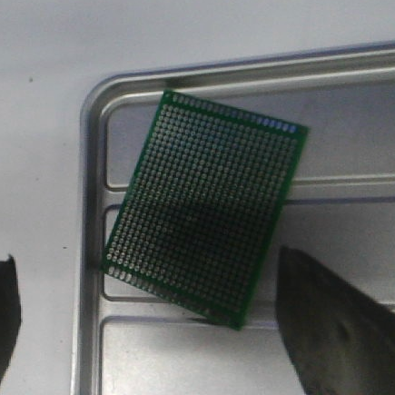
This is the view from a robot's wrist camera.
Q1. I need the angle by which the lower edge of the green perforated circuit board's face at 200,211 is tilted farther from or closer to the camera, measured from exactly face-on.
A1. 6 degrees closer

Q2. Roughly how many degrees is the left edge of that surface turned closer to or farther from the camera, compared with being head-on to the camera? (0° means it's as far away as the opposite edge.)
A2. 8 degrees farther

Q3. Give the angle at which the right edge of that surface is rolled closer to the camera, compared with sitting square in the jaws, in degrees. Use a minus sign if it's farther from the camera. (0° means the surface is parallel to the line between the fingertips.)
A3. 14

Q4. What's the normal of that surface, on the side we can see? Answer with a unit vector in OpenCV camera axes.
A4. x=-0.14, y=-0.14, z=-0.98

